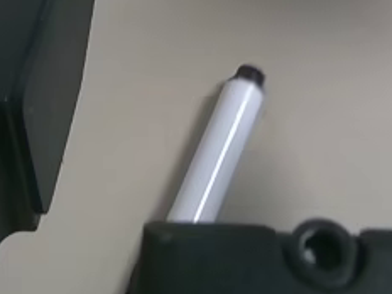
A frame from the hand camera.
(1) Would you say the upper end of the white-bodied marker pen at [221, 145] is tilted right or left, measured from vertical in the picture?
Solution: Right
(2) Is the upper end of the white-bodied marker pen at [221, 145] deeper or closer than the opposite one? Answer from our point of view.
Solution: Deeper
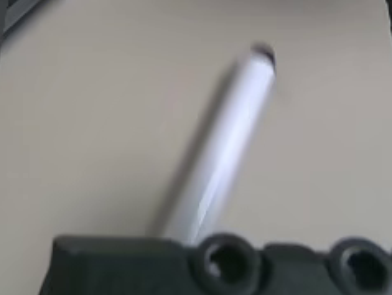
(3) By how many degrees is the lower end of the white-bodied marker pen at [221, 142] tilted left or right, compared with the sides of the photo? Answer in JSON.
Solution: {"direction": "left", "degrees": 24}
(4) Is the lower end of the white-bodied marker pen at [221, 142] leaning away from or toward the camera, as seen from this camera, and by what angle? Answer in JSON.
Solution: {"direction": "toward", "degrees": 31}
